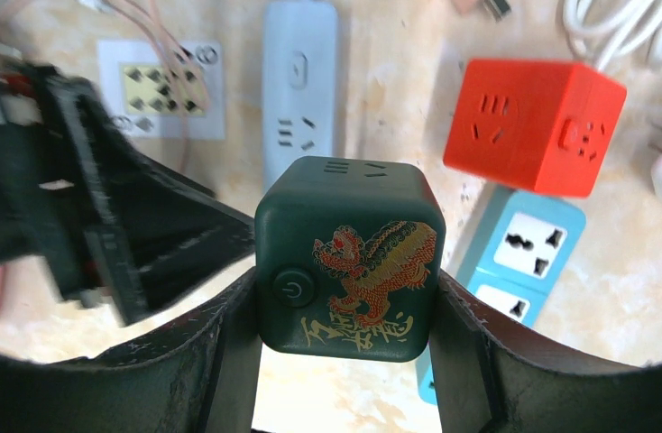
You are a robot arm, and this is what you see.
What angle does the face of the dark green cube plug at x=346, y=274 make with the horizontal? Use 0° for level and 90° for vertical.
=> 6°
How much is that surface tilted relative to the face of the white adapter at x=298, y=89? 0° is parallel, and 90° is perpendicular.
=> 7°
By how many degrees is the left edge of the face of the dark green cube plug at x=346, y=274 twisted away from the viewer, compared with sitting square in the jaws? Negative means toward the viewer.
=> 2
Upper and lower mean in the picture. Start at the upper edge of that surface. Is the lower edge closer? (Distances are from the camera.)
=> no
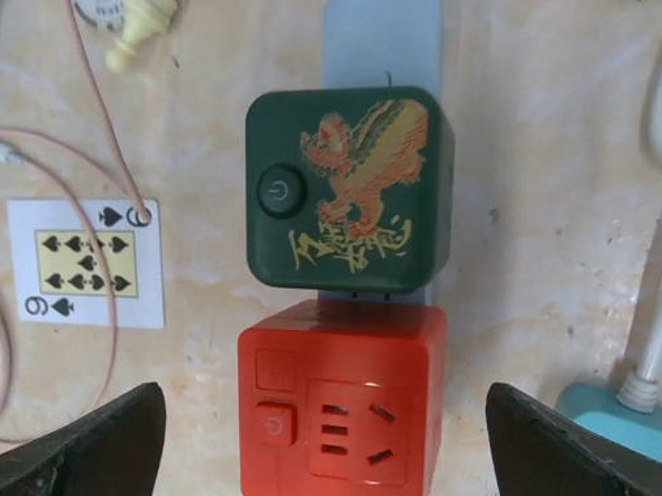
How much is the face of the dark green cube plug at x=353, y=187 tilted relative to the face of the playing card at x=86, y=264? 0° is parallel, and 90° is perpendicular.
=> 1°
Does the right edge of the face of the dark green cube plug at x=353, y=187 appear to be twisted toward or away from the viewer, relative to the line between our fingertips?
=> toward the viewer
